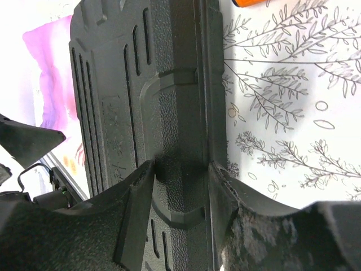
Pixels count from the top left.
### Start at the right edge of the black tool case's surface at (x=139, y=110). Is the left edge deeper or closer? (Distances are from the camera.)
deeper

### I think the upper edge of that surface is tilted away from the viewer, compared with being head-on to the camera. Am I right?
no

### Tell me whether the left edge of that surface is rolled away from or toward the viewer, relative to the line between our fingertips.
away from the viewer

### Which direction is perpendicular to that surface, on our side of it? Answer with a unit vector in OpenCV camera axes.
[-0.69, 0.16, -0.71]

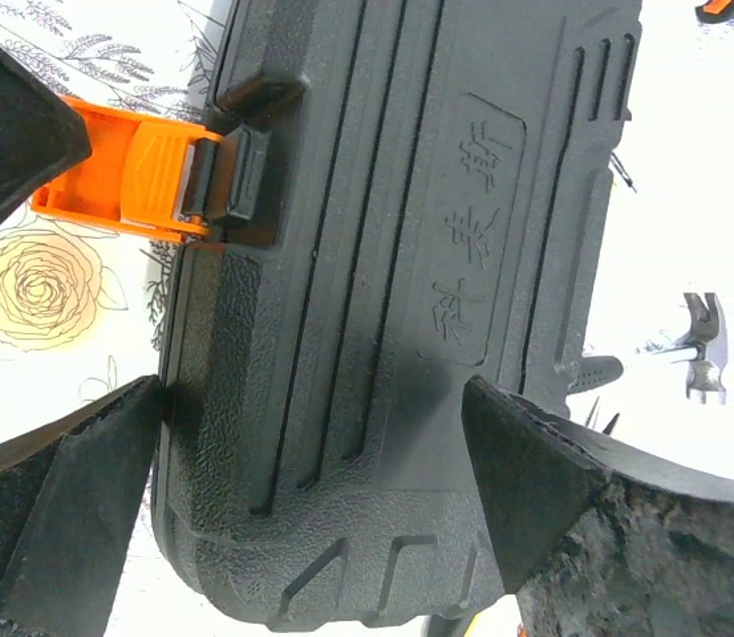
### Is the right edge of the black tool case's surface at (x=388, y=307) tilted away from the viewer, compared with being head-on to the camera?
yes

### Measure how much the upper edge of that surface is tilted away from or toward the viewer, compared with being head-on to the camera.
3° toward the viewer

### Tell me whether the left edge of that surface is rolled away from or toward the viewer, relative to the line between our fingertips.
toward the viewer

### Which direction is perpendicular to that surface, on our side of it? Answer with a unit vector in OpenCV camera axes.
[0.54, 0.06, -0.84]

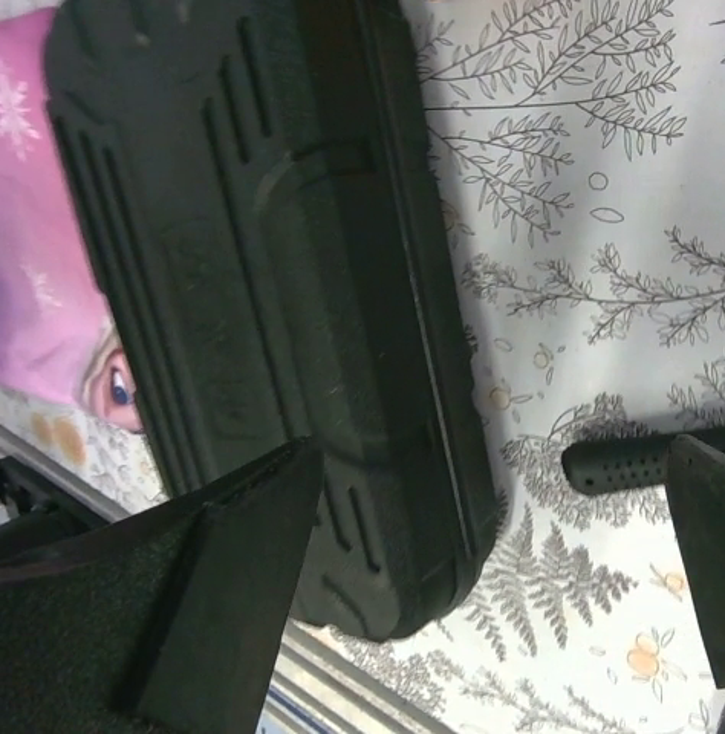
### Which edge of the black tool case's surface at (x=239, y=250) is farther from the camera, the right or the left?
the left edge

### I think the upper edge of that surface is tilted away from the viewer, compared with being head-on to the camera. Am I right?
no

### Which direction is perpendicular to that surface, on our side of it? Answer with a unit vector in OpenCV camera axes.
[-0.65, 0.27, -0.71]

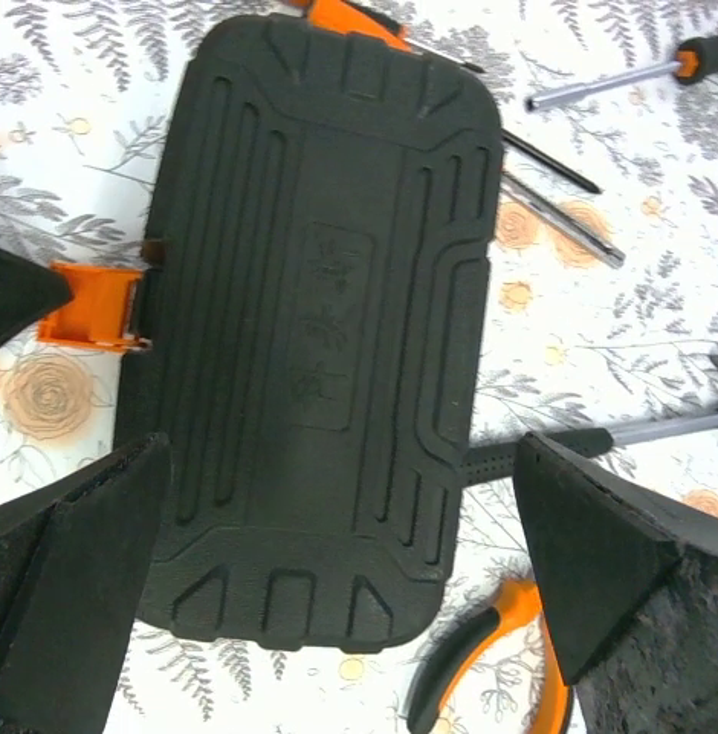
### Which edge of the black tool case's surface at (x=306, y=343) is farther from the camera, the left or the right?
the right edge

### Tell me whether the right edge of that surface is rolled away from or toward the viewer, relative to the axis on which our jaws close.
away from the viewer

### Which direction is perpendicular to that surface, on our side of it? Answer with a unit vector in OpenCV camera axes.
[0.25, -0.07, -0.97]

